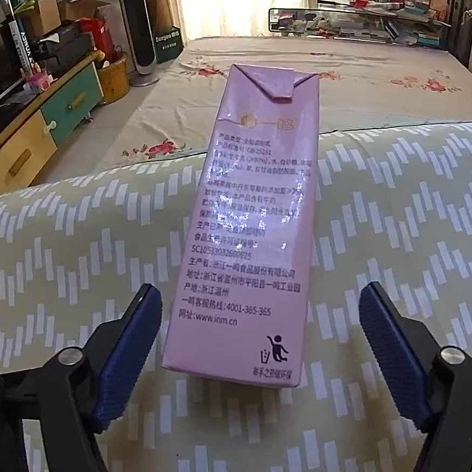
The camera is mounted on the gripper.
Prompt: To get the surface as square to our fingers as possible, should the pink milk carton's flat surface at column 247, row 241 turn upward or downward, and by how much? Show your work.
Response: Normal (right, down, forward): (0.00, -0.38, -0.92)
Fingers: (0.05, -0.35, 0.94)
Result: Turn it 43 degrees downward.

